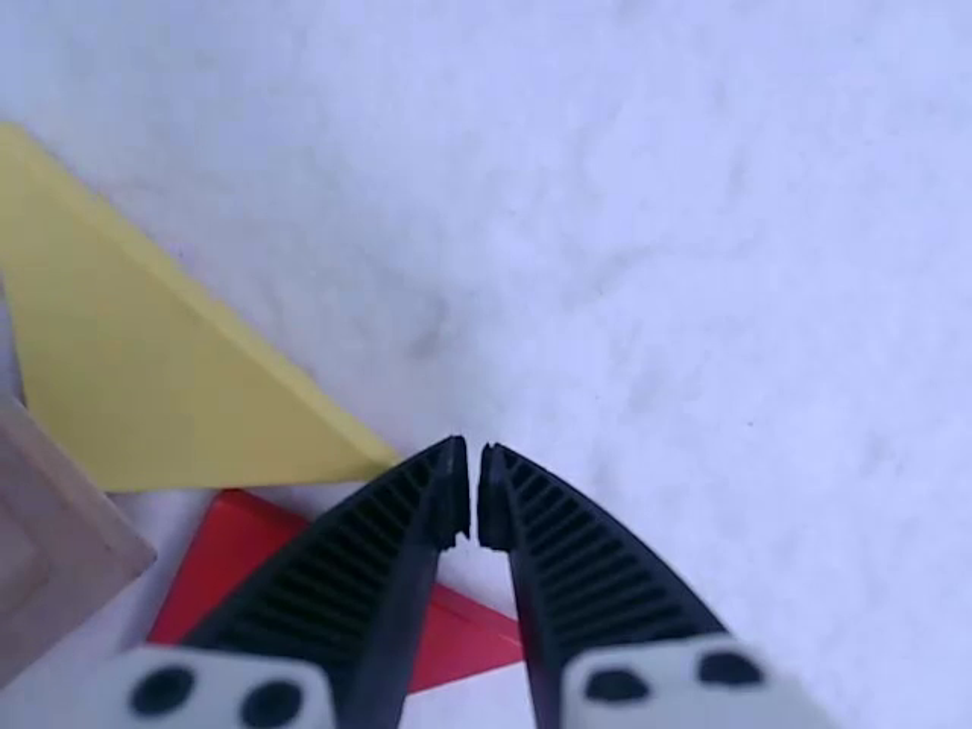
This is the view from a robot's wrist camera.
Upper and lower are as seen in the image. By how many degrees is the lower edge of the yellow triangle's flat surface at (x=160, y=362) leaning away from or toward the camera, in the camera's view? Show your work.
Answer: Normal (right, down, forward): (-0.02, 0.13, -0.99)
Result: 8° away from the camera
